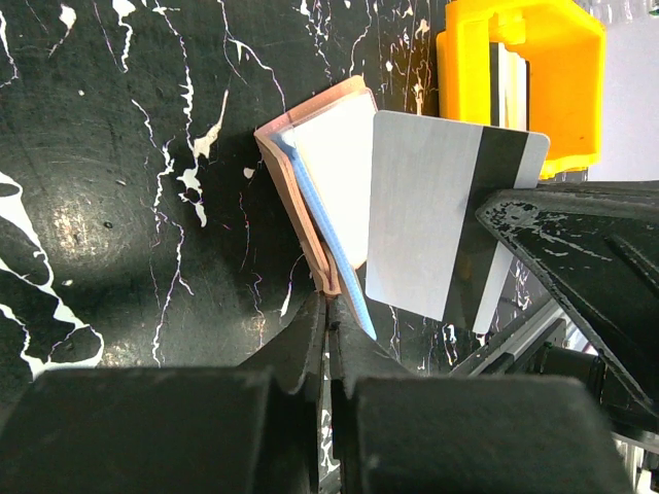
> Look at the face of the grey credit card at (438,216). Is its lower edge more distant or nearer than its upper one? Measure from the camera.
More distant.
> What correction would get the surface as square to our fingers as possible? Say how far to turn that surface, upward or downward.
Turn it 13° down.
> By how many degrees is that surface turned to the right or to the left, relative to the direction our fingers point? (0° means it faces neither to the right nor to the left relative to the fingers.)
28° left.
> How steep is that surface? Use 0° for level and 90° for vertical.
77°.
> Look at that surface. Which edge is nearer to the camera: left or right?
Right.
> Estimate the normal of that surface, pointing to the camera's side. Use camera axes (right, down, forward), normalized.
(-0.47, 0.51, -0.72)
